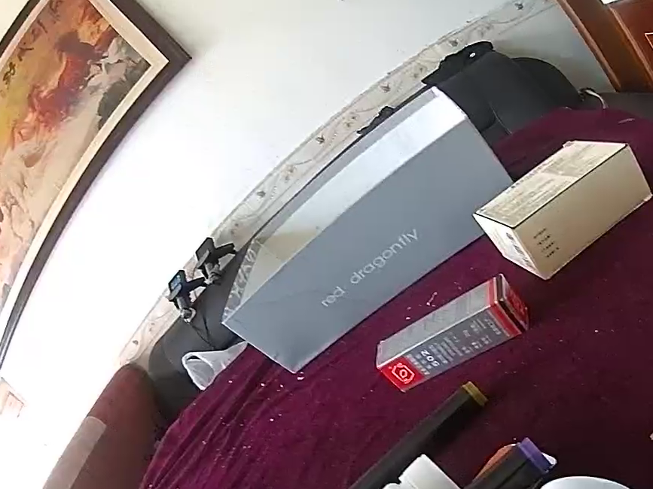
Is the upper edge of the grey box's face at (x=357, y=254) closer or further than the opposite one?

closer

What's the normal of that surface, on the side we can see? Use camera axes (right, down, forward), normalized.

(-0.03, 0.46, -0.89)

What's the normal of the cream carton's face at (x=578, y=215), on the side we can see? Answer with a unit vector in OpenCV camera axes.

(-0.03, 0.11, -0.99)

